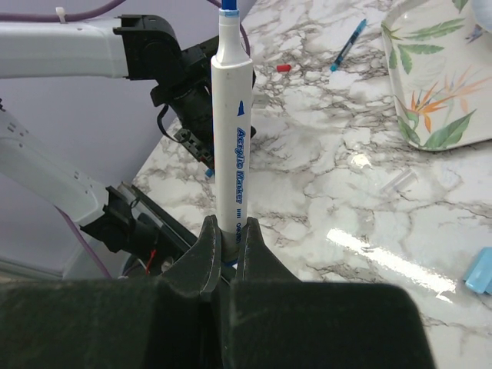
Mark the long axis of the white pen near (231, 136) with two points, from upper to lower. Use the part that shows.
(231, 0) and (231, 257)

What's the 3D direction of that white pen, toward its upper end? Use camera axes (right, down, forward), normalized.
[0.03, -0.82, -0.58]

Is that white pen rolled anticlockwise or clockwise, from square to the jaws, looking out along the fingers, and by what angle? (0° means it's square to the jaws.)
2 degrees clockwise

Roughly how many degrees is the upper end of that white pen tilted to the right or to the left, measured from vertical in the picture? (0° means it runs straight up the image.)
0 degrees

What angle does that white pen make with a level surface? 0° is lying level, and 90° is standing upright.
48 degrees

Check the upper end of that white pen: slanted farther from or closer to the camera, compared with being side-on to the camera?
closer to the camera

